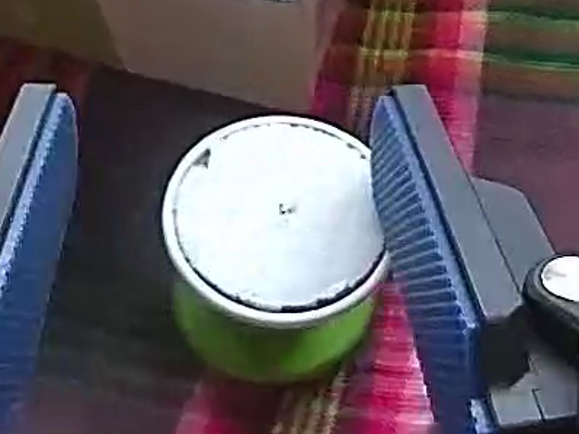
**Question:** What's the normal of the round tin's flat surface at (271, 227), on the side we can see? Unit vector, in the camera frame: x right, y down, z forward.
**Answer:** (-0.03, -0.36, -0.93)

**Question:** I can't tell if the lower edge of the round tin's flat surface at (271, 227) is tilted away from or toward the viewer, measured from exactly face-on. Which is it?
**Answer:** Toward

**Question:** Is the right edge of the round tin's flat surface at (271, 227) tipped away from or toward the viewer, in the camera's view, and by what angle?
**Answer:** 3 deg toward

